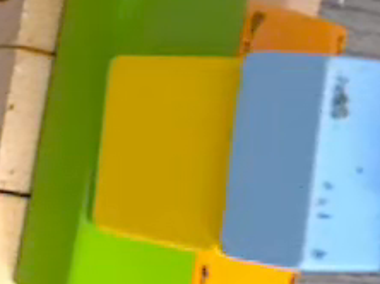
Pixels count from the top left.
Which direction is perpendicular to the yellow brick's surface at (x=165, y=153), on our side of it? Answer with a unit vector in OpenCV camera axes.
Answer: x=-0.67, y=-0.10, z=-0.74
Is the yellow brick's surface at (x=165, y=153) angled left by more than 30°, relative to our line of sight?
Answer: Yep
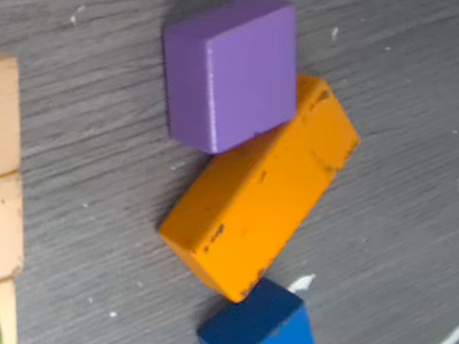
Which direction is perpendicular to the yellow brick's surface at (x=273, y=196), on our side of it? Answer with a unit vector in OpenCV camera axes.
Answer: x=0.75, y=0.31, z=-0.59
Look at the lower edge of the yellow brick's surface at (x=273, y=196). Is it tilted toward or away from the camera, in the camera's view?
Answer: Away
